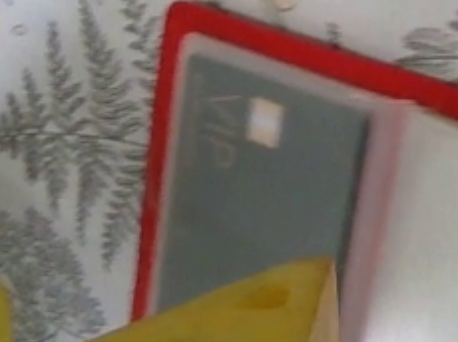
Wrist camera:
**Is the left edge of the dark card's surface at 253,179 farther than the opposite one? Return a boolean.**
true

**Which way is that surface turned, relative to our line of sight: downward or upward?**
down

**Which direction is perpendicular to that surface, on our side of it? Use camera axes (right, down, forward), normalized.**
(-0.68, 0.26, -0.68)

